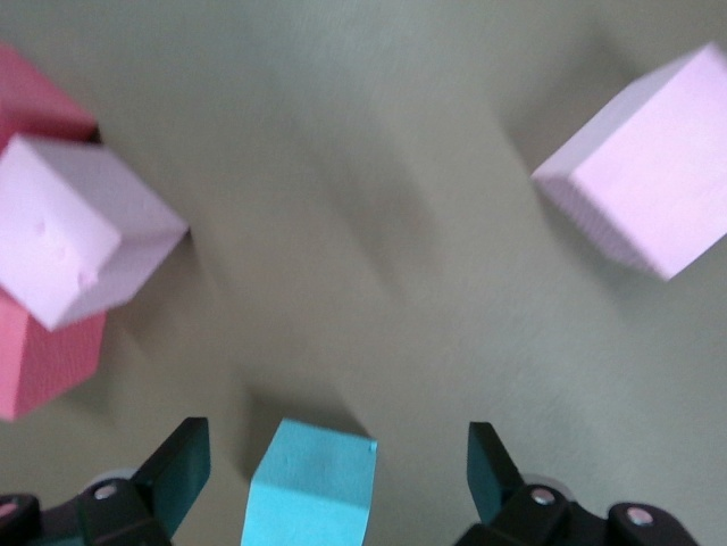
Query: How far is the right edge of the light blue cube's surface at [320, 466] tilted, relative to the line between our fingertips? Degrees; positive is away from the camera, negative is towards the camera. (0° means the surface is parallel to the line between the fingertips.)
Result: 12
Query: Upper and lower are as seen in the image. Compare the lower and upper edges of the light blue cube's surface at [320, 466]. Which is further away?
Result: the upper edge
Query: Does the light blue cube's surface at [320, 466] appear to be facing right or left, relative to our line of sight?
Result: right
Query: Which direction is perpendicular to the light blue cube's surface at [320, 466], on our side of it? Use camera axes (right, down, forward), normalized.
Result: x=0.19, y=-0.96, z=-0.22
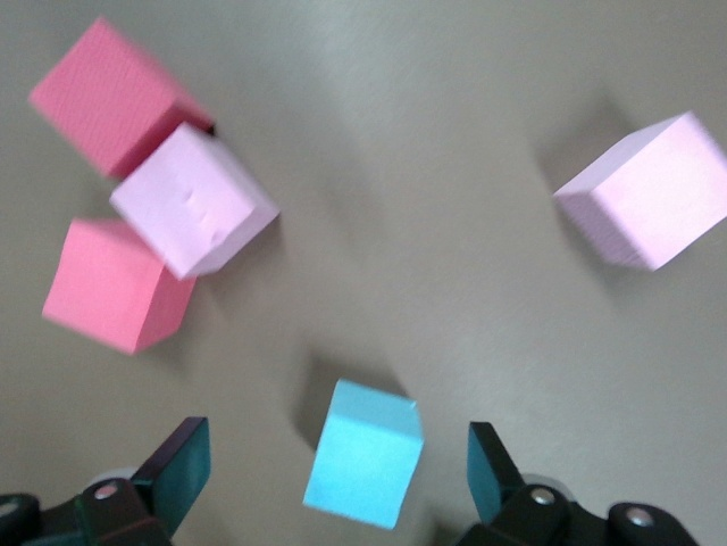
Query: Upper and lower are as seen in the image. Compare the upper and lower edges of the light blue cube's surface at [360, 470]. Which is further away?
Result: the lower edge
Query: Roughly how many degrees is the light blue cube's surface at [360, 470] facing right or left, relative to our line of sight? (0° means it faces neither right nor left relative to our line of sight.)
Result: left by 3°
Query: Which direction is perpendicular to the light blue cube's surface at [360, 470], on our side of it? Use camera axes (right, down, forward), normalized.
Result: x=-0.04, y=0.10, z=-0.99
